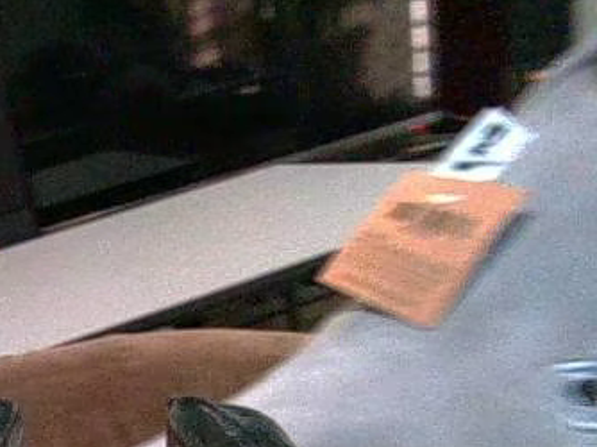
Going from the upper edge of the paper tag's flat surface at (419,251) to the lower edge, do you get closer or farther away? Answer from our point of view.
Closer.

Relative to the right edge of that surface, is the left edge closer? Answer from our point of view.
No.

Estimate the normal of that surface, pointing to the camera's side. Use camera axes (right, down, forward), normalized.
(-0.41, -0.52, -0.75)

